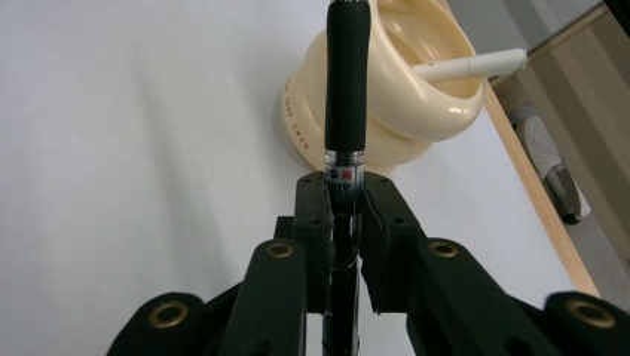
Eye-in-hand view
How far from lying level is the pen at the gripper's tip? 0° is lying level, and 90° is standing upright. 30 deg
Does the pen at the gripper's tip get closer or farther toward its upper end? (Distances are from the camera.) Closer
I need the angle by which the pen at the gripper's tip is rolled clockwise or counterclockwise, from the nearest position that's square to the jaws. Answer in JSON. {"direction": "none", "degrees": 0}
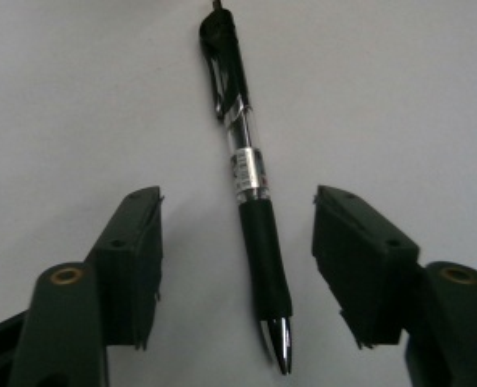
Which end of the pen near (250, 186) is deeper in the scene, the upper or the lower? The upper end
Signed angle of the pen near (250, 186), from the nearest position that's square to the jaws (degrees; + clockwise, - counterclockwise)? -10
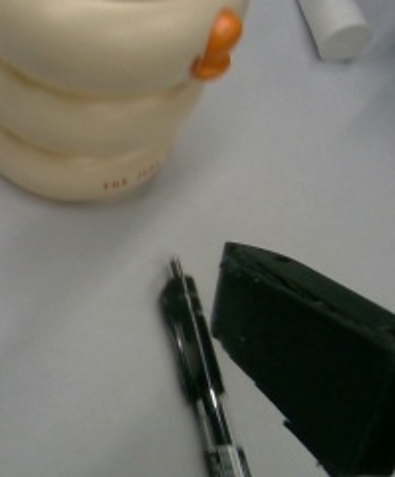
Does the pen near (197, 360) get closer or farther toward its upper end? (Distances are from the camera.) Farther
